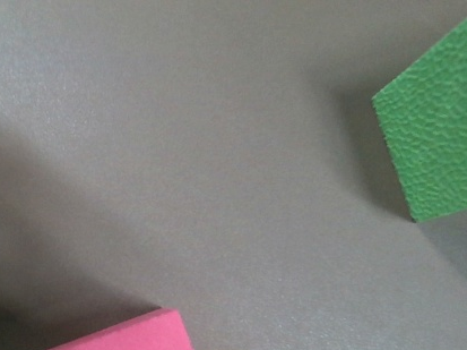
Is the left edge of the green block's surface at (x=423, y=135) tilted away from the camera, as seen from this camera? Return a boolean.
true
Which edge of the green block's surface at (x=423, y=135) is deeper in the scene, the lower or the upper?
lower
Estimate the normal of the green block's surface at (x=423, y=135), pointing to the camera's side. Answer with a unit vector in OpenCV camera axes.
[-0.92, 0.26, -0.28]
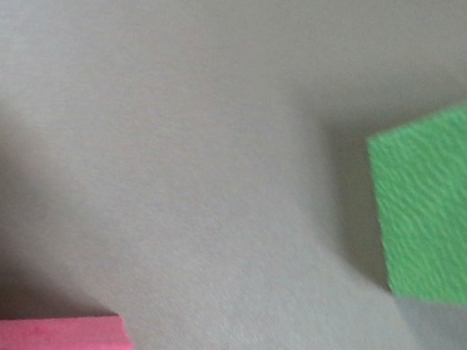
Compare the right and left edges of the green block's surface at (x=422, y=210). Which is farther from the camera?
left
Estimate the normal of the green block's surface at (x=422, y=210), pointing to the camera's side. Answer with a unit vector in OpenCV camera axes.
[-0.94, 0.11, -0.31]
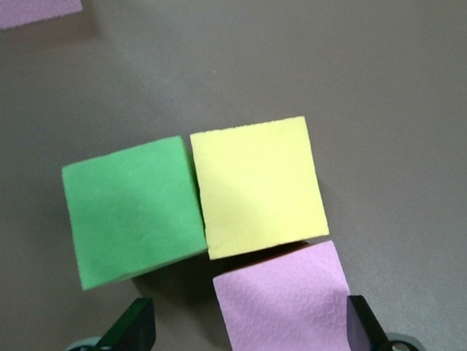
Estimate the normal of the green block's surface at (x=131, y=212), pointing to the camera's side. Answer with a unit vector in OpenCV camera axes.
[-0.03, -0.22, -0.98]
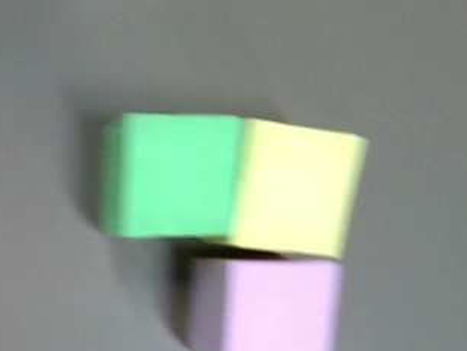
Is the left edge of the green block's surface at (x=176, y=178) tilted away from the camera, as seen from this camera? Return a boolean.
false
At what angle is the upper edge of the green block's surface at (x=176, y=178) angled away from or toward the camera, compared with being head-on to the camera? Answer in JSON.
{"direction": "away", "degrees": 3}
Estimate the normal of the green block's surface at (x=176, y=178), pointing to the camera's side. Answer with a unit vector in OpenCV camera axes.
[0.39, -0.05, -0.92]
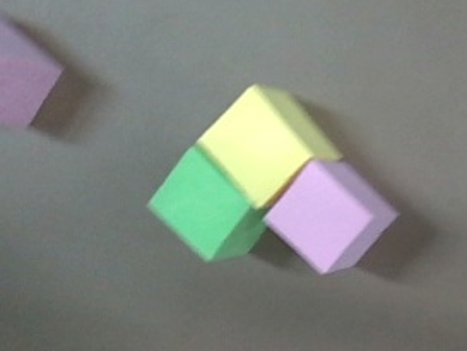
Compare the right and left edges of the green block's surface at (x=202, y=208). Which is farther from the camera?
left
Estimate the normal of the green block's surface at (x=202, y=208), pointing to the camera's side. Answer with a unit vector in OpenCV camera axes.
[-0.46, 0.01, -0.89]
